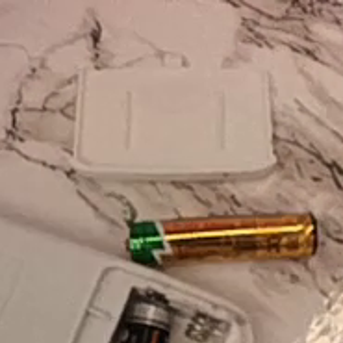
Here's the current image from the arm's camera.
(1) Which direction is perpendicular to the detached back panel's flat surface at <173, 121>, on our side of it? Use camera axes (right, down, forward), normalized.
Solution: [-0.05, -0.48, -0.88]
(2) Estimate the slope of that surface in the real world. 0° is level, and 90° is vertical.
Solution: 1 degree
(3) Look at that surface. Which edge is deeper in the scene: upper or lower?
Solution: upper
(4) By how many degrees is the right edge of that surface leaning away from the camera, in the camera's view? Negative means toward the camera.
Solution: -3
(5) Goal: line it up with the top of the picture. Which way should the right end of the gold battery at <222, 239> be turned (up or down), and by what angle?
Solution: turn it down by 3 degrees
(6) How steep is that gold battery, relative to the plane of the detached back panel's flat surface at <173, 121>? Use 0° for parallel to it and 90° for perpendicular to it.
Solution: 4 degrees
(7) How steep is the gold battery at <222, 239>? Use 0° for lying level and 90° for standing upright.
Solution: 3 degrees
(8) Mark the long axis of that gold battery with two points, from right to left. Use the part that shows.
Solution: <318, 235> and <126, 245>
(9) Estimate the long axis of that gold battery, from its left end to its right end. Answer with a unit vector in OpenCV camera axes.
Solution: [1.00, -0.07, 0.05]
